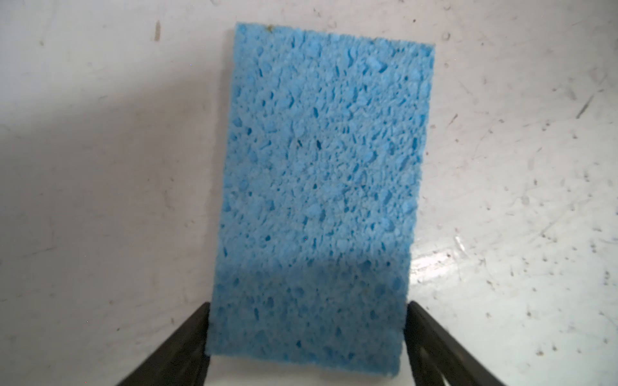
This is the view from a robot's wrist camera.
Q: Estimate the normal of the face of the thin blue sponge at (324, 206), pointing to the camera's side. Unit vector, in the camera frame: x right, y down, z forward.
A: (-0.01, 0.04, -1.00)
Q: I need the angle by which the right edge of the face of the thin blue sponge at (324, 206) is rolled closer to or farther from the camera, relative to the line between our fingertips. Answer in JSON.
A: {"direction": "closer", "degrees": 1}
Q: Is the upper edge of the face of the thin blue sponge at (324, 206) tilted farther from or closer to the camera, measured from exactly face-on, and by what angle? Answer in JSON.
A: {"direction": "closer", "degrees": 6}
